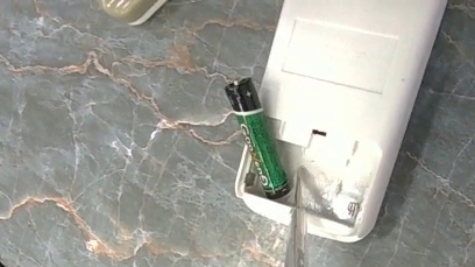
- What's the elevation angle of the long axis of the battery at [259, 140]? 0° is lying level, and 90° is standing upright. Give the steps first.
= Ends: lower [281, 197]; upper [237, 79]
Axis, upper to lower (right, down, forward): [0.36, 0.92, 0.15]
Up: [-0.43, -0.17, -0.88]
Result: 26 deg
